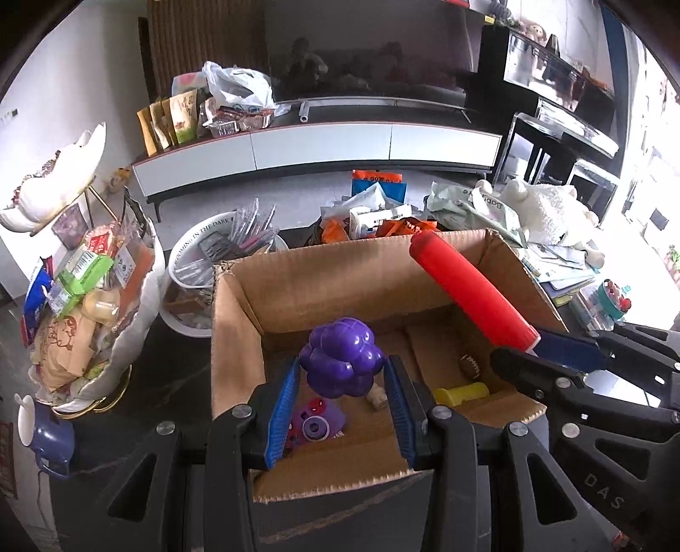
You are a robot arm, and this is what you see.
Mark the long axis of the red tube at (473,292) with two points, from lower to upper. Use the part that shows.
(526,354) and (414,234)

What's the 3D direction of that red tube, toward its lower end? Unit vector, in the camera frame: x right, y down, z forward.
(0.47, 0.65, -0.60)

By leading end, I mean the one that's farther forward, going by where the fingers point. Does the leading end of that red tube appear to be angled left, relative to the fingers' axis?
yes

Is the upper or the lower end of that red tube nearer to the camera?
the lower end

